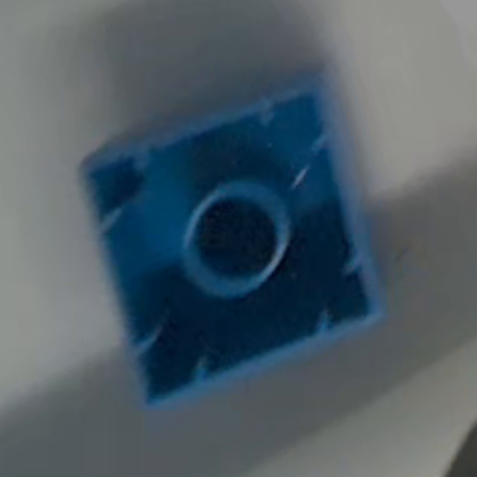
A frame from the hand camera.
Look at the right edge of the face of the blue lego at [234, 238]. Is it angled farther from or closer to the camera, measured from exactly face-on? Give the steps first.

Normal (right, down, forward): (-0.18, 0.17, -0.97)
Result: closer

